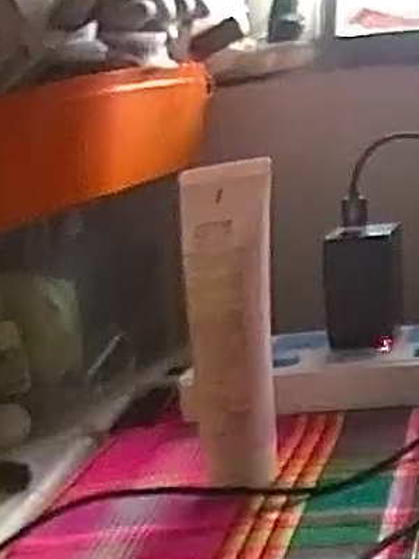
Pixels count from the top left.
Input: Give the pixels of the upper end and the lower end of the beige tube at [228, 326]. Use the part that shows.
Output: [221, 163] and [246, 489]
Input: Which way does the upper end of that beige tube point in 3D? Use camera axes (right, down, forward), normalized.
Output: (-0.13, -0.99, -0.08)
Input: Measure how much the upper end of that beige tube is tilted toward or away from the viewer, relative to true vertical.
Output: 6° away
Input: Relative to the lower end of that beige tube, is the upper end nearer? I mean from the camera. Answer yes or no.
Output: yes
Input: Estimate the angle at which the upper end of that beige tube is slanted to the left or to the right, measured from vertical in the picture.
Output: 4° left
